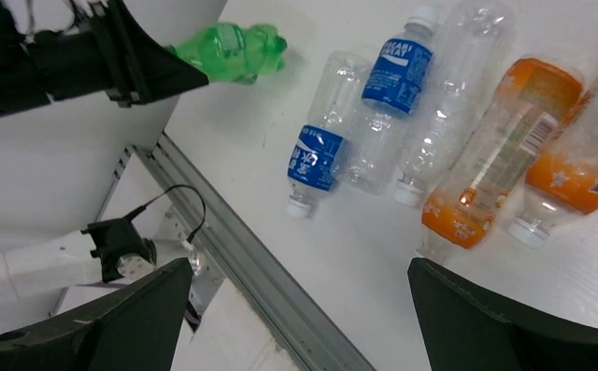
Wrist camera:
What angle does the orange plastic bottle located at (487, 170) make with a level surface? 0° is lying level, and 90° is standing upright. 2°
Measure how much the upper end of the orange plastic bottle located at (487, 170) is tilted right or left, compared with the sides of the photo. 35° right
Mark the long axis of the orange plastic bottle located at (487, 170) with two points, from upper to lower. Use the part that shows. (561, 64) and (425, 258)
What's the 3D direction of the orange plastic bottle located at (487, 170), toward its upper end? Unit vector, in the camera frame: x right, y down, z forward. (0.51, -0.85, -0.16)
